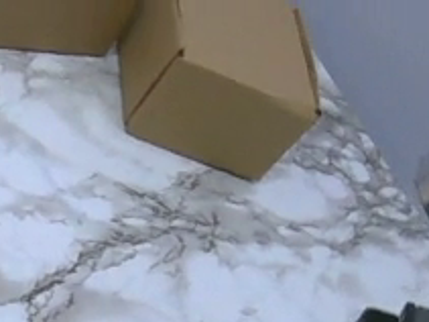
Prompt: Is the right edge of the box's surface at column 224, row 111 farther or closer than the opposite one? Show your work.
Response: Normal (right, down, forward): [0.16, 0.67, -0.72]
Result: Farther.

